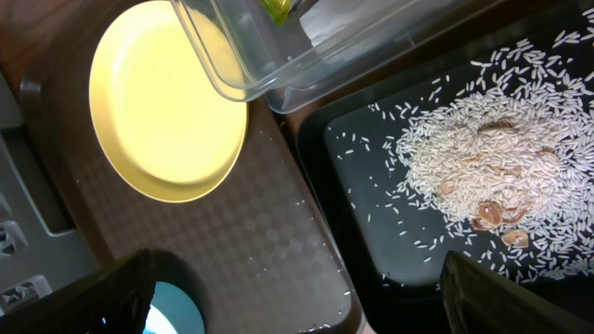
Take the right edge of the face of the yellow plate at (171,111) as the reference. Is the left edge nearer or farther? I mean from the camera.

Farther.

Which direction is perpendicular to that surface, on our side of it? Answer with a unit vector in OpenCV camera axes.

(-0.33, 0.19, -0.92)

